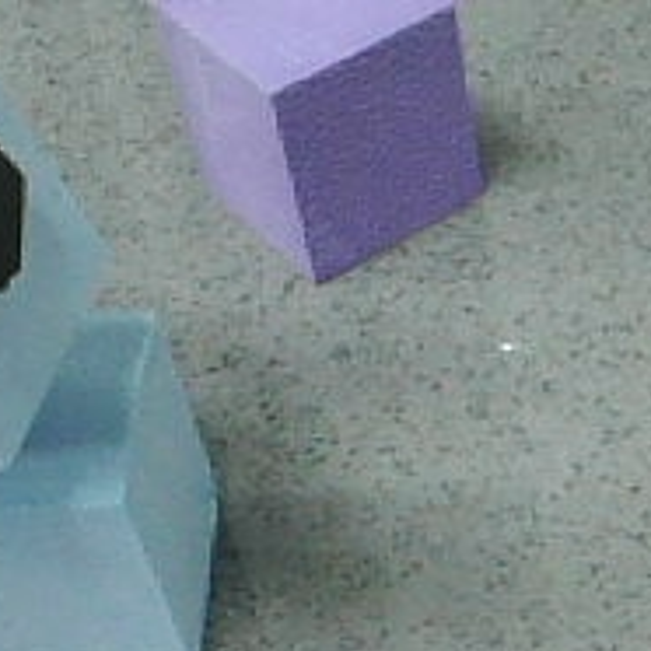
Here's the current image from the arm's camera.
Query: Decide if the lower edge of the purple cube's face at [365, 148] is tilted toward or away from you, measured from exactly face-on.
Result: Away.
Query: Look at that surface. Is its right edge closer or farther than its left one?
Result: Farther.
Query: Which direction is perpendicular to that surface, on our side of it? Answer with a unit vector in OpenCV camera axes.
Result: (0.56, 0.46, -0.69)
